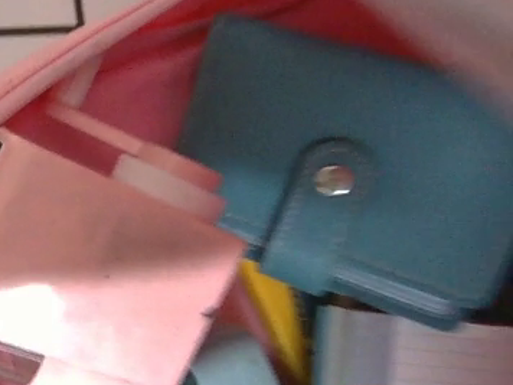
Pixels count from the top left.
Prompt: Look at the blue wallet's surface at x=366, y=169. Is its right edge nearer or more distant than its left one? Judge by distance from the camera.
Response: More distant

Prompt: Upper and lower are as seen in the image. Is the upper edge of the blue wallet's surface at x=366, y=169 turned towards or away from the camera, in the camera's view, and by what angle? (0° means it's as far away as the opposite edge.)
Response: Away by 7°

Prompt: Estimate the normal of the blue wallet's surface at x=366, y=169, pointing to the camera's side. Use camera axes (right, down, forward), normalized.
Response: [0.25, -0.08, -0.97]

